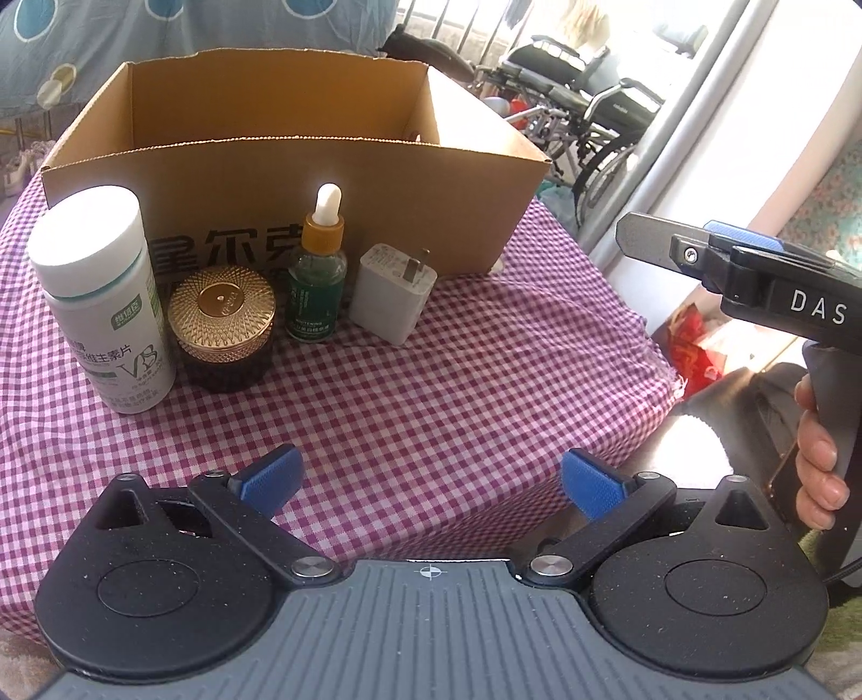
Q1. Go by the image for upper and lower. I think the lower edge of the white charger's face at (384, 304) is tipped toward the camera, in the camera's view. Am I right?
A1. no

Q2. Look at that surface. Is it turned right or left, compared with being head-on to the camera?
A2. left

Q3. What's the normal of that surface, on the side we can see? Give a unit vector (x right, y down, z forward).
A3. x=-0.36, y=0.63, z=-0.69

